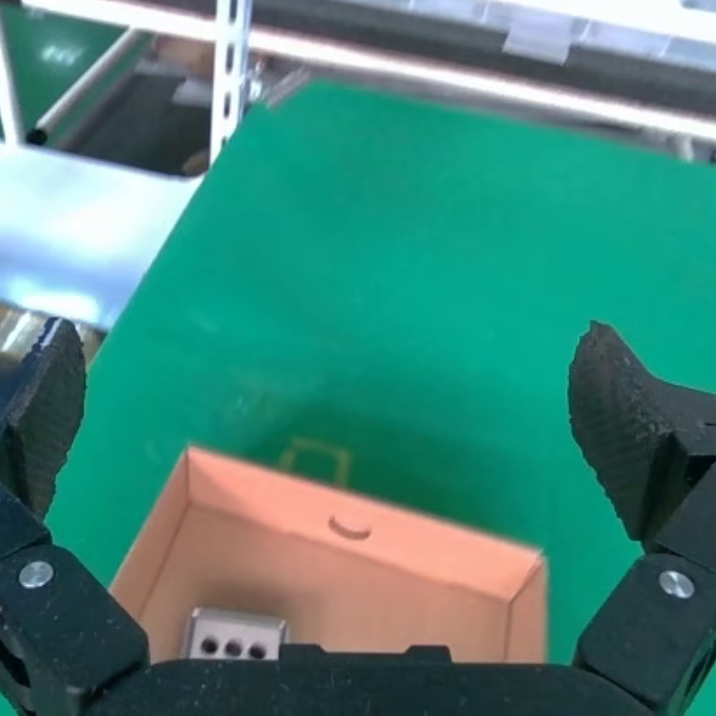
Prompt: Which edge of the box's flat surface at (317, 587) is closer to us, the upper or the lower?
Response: Lower.

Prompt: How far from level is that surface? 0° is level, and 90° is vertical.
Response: 2 degrees.

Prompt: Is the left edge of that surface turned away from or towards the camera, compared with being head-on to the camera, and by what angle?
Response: Towards by 5 degrees.

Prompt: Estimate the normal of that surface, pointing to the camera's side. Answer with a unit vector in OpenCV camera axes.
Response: (0.12, -0.65, -0.75)

